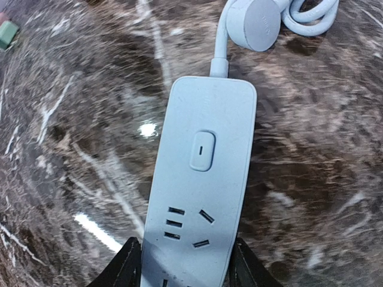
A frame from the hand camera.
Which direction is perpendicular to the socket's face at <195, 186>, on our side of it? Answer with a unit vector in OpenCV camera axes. (-0.19, -0.20, -0.96)
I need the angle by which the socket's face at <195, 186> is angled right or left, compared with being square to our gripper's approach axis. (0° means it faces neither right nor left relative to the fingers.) Left by 15°.
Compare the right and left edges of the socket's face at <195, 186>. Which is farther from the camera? Left.
